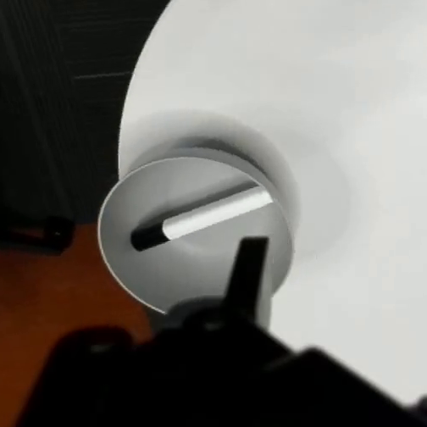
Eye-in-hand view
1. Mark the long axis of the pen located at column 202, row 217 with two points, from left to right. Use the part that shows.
column 131, row 244 and column 270, row 192
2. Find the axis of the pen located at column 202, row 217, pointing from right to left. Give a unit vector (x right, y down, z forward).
[-0.87, 0.33, 0.36]
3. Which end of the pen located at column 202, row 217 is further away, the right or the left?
Left.
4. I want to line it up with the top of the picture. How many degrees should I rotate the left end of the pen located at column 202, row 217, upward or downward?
Turn it 20 deg up.
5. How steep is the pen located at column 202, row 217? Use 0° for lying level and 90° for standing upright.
1 deg.
